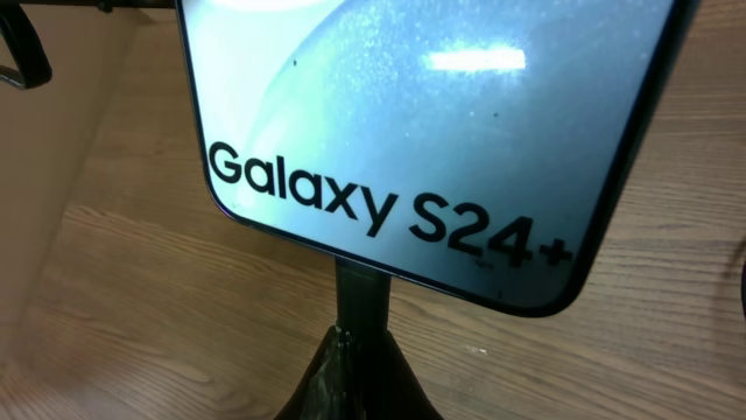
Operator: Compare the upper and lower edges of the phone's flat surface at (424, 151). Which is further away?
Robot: The lower edge.
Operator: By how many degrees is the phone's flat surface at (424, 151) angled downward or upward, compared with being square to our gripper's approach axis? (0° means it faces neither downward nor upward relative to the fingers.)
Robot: 1° downward.
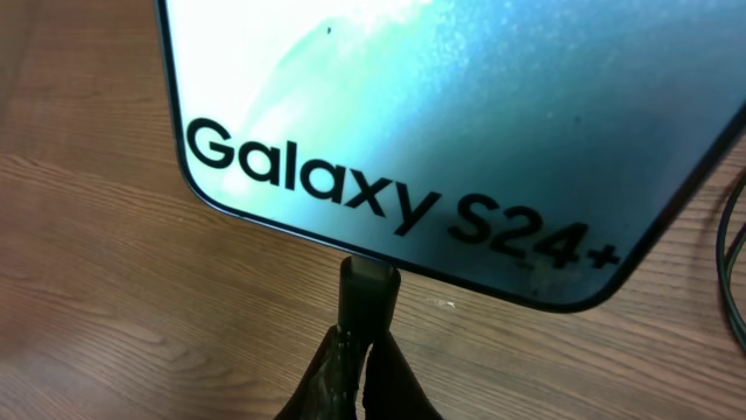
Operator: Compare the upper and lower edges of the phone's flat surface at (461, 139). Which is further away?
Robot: The lower edge.
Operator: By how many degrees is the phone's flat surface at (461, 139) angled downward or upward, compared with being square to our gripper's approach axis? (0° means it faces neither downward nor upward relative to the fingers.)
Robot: 6° downward.
